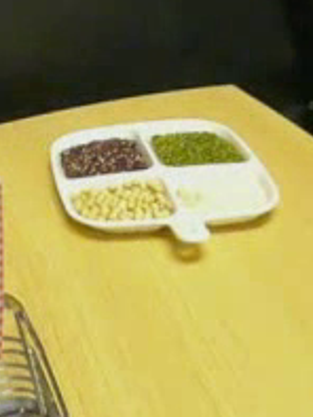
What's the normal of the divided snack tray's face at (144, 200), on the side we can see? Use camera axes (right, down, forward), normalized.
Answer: x=-0.11, y=-0.81, z=-0.58
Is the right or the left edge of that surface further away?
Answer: The left edge
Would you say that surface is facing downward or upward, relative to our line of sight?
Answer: Upward
